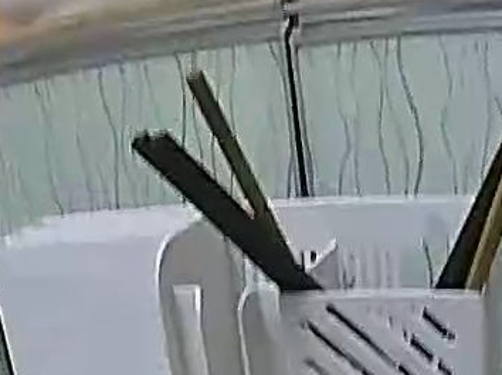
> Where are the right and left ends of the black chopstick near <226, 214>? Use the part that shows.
<310, 298> and <141, 132>
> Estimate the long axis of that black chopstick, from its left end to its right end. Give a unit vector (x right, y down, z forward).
[0.64, 0.67, 0.38]
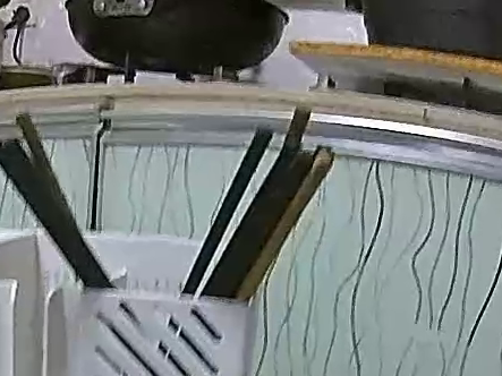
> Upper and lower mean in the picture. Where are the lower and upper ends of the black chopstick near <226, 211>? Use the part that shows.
<187, 295> and <266, 128>
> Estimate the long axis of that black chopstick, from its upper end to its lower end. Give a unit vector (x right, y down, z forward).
[-0.37, 0.79, 0.49]
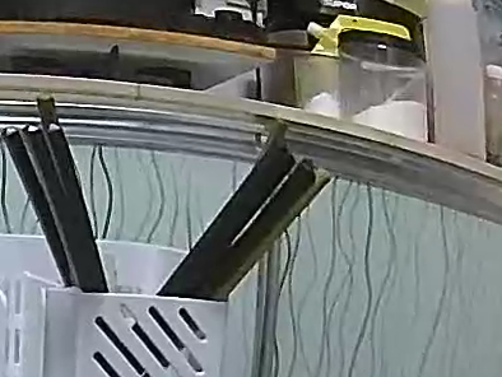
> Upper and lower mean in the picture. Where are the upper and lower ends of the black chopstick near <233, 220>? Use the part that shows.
<291, 138> and <173, 303>
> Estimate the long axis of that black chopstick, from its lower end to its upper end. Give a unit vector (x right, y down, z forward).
[0.59, -0.80, -0.10]
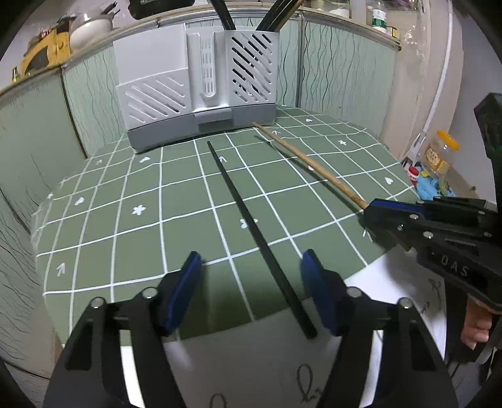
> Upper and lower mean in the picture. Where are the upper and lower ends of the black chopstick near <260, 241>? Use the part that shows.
<207, 141> and <313, 338>
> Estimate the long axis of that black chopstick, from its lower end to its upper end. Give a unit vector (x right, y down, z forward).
[-0.39, -0.66, 0.64]
